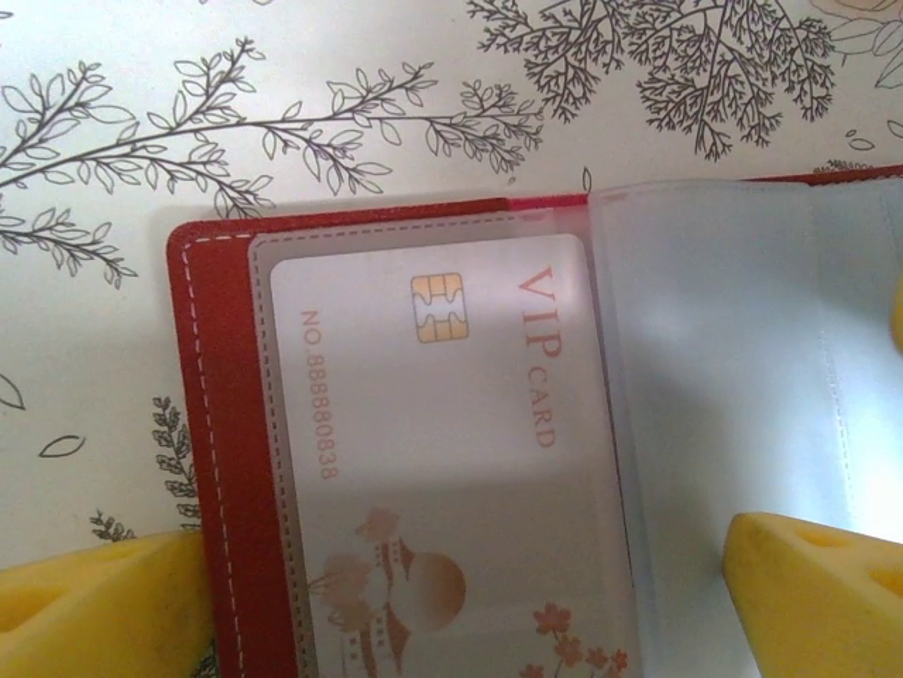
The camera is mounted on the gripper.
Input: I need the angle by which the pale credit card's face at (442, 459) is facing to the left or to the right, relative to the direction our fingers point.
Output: to the right by 10°
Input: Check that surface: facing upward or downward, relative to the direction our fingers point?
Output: upward
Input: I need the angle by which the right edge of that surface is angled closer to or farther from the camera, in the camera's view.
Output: farther from the camera by 7°
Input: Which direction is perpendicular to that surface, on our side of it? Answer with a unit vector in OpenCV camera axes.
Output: [0.13, -0.08, -0.99]
